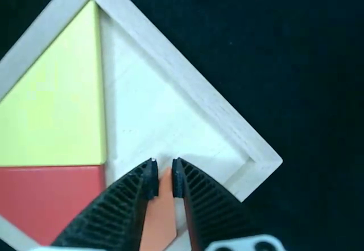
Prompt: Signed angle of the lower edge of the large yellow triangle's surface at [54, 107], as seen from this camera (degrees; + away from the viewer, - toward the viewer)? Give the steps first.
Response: Normal (right, down, forward): (0.06, 0.18, -0.98)
Result: 7

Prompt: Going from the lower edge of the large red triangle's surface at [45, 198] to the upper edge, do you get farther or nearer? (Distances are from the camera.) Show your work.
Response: Normal (right, down, forward): (0.07, 0.19, -0.98)
Result: nearer

